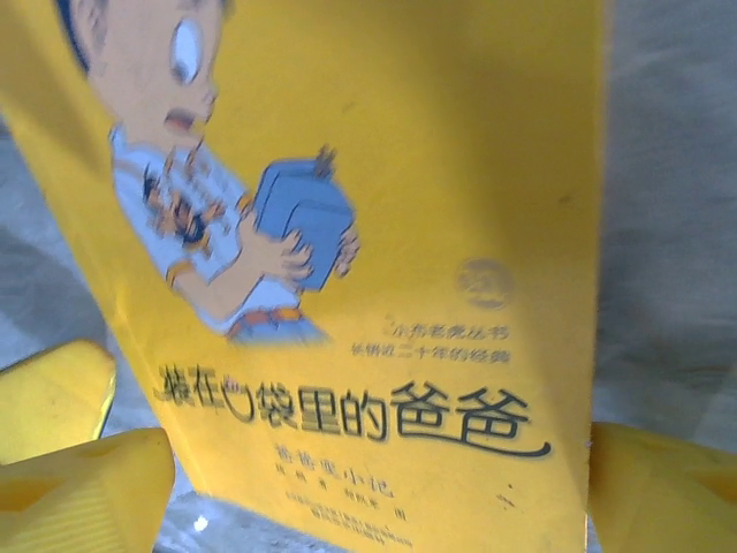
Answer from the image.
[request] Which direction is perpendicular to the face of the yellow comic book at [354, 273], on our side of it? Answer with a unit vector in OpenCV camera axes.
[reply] (-0.44, 0.44, -0.79)
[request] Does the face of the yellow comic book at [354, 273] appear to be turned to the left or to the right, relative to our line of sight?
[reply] To the left.
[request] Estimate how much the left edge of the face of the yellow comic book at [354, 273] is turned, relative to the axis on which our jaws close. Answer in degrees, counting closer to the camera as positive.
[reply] -26
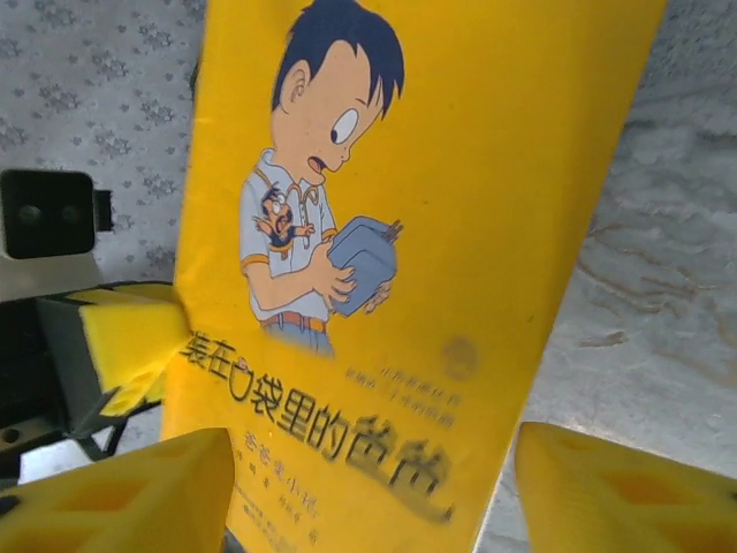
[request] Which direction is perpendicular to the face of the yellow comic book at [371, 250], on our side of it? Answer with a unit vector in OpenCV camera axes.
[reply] (-0.60, 0.03, -0.80)
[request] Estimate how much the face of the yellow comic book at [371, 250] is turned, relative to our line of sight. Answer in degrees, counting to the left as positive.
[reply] 37
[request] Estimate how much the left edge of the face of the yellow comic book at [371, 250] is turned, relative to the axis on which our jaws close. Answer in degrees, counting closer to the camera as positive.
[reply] -37
